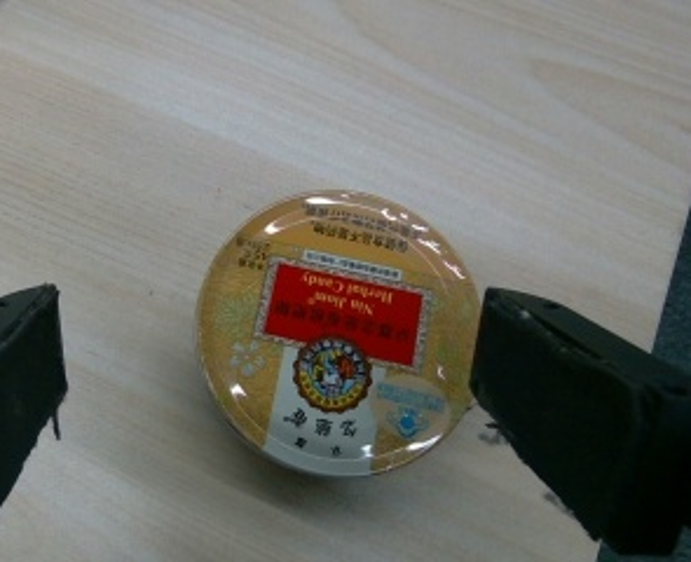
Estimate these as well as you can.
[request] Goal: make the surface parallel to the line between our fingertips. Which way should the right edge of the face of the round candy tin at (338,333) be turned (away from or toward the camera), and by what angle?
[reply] turn it away from the camera by 1°
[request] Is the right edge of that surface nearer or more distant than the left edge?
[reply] more distant
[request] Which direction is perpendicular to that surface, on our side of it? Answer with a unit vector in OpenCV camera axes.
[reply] x=0.23, y=-0.21, z=-0.95
